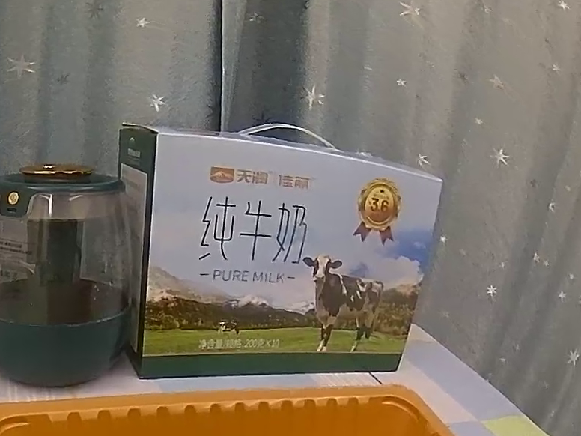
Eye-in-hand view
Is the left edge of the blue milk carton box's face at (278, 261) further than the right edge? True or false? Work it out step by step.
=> Normal (right, down, forward): [0.46, 0.20, -0.86]
Result: False
